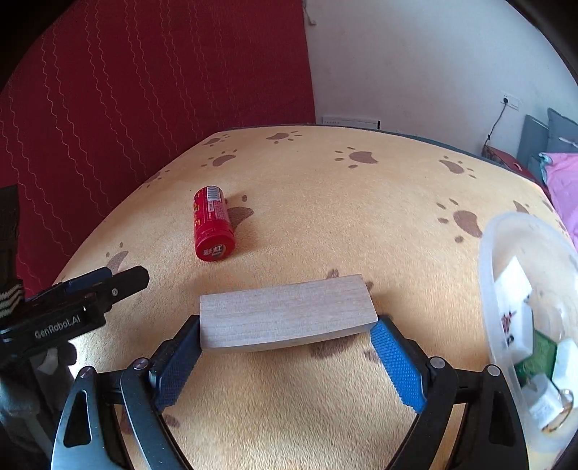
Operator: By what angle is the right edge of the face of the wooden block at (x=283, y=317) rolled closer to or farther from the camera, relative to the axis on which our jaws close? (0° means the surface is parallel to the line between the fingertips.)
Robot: 0°.
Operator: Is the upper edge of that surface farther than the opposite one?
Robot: Yep.
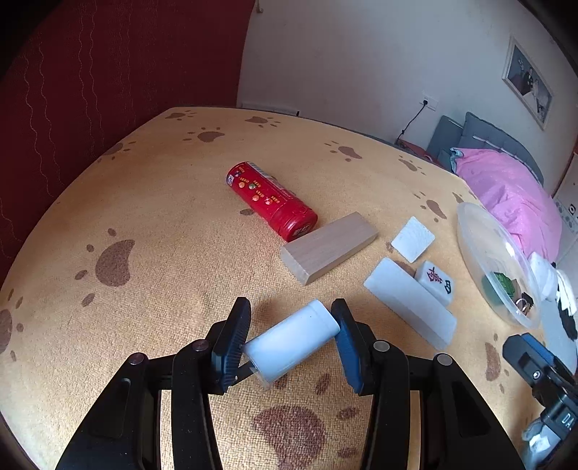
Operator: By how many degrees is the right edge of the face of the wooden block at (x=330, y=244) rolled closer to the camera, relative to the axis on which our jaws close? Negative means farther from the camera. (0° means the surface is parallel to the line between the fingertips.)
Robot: -11
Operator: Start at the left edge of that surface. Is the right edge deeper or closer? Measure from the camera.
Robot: Deeper.
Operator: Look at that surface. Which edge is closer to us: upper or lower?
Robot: Lower.
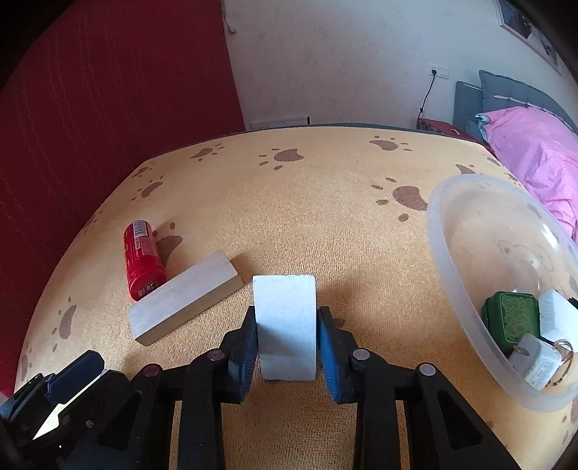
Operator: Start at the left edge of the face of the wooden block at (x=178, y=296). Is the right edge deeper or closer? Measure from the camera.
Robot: Closer.
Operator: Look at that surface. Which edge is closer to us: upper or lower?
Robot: Lower.
